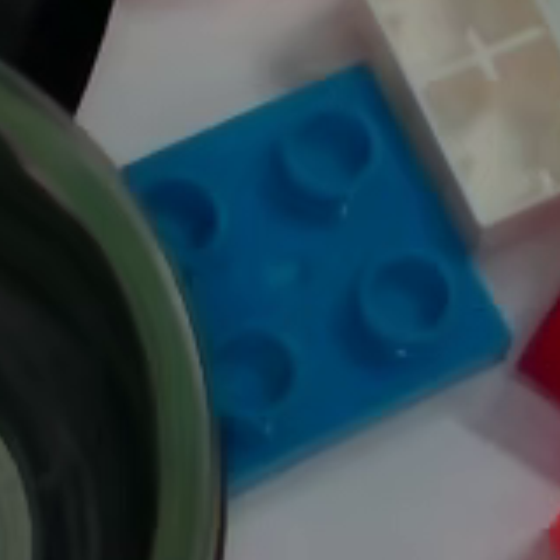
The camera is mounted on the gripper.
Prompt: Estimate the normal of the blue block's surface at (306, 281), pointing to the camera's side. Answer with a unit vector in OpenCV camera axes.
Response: x=0.06, y=-0.26, z=-0.96

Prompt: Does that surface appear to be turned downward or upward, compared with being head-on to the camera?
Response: upward

